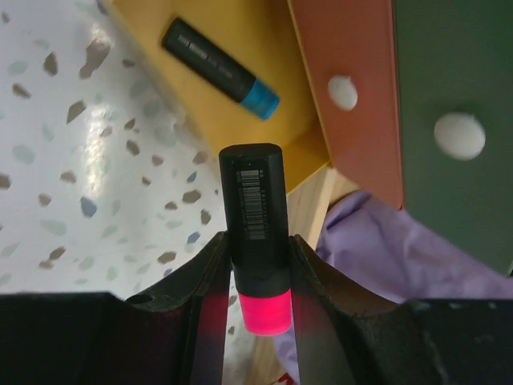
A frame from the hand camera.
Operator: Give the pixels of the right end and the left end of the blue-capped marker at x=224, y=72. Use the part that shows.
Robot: x=274, y=110 and x=167, y=30
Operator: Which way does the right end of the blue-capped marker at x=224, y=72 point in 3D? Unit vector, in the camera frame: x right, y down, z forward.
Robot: (0.71, 0.34, 0.61)
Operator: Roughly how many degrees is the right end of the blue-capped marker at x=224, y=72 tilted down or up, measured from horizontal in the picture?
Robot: 37° down
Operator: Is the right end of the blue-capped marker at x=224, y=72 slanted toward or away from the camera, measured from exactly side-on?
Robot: Away from the camera
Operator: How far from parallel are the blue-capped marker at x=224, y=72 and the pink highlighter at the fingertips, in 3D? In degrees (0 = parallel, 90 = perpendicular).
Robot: 55°
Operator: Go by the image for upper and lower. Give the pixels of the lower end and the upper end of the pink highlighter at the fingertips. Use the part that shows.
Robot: x=267, y=335 and x=249, y=144
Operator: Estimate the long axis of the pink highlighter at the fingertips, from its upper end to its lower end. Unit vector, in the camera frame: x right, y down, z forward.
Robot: (0.09, 0.95, 0.31)
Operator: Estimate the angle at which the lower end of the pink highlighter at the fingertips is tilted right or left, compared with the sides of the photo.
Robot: 5° right
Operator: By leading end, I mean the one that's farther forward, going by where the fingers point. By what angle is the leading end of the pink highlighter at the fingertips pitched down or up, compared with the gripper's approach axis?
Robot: 59° up
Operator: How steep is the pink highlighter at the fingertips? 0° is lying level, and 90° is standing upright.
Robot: 15°
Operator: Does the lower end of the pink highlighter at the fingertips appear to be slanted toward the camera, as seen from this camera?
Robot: No
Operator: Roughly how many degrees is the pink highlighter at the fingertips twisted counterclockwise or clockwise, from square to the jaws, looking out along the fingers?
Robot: 5° counterclockwise
